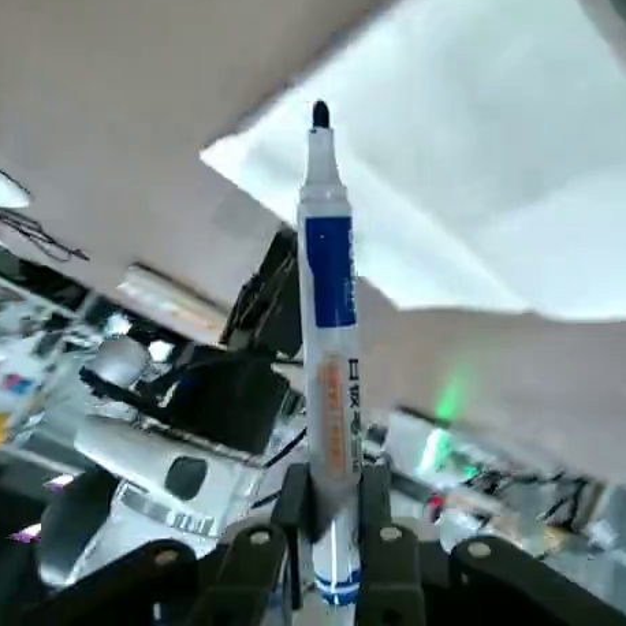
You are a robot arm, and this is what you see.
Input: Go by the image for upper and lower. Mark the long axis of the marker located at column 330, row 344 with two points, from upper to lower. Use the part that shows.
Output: column 320, row 101 and column 341, row 605
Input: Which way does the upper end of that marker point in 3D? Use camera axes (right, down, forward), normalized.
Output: [-0.05, -0.99, -0.11]
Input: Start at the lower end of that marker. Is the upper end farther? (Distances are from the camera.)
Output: No
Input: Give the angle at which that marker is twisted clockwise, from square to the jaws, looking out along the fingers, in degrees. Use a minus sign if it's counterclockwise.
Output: -1
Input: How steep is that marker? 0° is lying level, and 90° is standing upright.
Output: 55 deg
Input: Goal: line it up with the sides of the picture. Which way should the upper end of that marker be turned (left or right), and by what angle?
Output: Turn it 2 deg right
